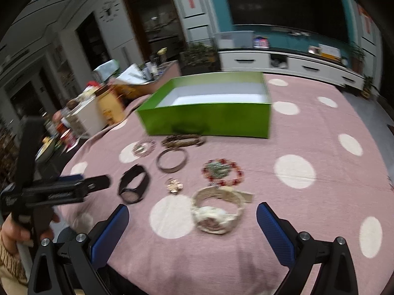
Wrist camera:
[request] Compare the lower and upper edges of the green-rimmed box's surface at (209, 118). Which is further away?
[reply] lower
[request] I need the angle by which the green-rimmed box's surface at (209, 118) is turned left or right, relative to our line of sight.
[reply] left by 15°
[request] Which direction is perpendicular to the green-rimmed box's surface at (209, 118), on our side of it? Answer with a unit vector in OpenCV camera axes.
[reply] (-0.28, 0.69, -0.67)
